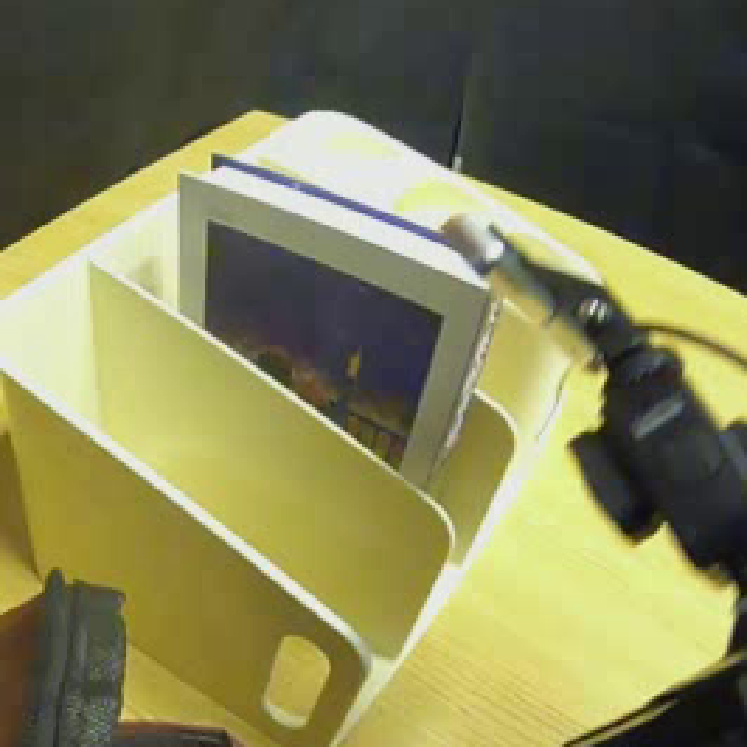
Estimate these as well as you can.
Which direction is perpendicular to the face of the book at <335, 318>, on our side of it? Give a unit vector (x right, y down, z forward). (-0.49, 0.46, -0.74)
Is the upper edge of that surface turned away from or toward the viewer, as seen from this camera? Toward the viewer
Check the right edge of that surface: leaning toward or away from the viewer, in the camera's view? Toward the viewer
